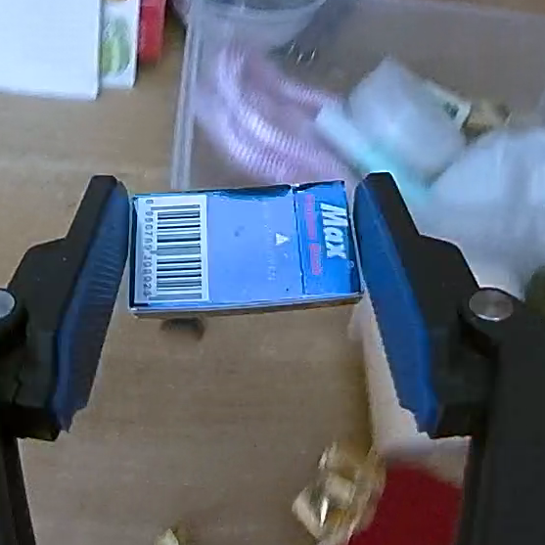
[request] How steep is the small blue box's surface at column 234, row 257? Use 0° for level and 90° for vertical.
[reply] 25 deg
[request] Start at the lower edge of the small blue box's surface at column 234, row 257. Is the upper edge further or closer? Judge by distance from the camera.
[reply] further
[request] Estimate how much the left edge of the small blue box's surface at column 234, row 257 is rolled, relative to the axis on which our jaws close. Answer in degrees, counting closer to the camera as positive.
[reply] -8
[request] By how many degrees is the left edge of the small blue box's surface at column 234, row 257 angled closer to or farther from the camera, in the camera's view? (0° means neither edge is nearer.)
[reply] 8 deg farther from the camera
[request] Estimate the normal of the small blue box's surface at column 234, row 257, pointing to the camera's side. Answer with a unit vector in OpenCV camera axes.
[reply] (-0.08, -0.22, -0.97)
